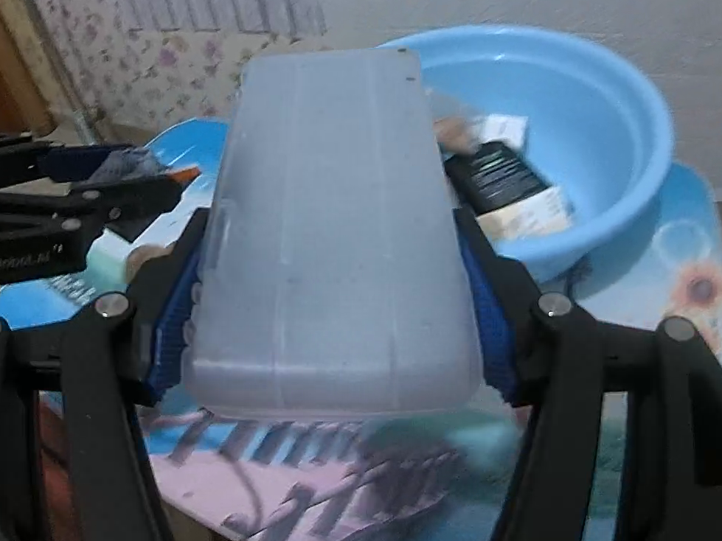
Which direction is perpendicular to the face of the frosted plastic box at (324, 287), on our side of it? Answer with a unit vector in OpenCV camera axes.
x=0.03, y=-0.50, z=-0.86
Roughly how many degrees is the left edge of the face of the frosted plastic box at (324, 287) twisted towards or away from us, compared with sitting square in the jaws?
Away by 1 degree.
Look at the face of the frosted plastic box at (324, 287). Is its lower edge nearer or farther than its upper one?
Nearer.
